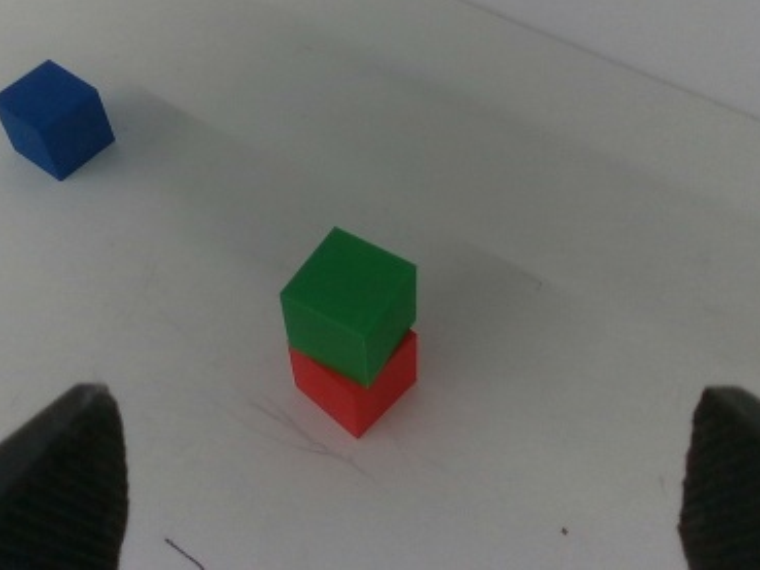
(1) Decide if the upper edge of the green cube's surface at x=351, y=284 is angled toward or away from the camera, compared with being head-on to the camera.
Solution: Away
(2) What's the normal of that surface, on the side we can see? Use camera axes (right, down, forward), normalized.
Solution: (-0.02, -0.53, -0.85)
